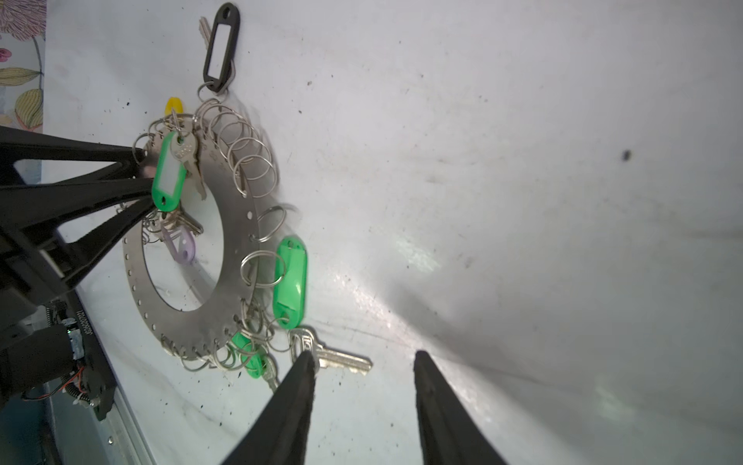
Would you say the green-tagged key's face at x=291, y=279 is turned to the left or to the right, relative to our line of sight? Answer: To the left.
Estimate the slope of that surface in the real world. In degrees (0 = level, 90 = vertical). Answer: 11 degrees.
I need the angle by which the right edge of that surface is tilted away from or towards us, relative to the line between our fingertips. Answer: 22 degrees towards us.
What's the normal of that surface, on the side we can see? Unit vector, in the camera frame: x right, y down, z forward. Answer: x=-0.33, y=0.02, z=-0.94
